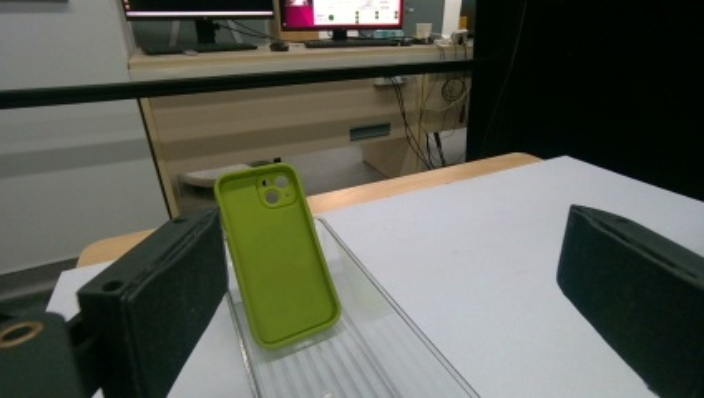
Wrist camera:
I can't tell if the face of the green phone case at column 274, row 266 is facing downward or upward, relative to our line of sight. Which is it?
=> upward
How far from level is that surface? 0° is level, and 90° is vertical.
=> 47 degrees
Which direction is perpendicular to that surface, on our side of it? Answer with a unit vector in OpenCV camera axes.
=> x=0.31, y=-0.32, z=-0.90
